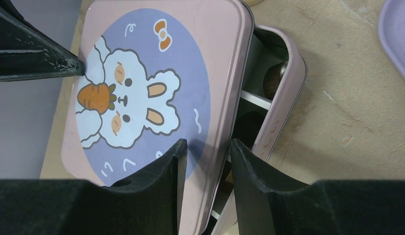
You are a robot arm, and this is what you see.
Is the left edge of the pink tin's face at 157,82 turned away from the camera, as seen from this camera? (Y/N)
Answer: Y
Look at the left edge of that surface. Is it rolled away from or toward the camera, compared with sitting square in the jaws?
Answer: away from the camera
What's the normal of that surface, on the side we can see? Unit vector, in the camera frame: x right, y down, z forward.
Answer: x=-0.55, y=0.01, z=-0.83
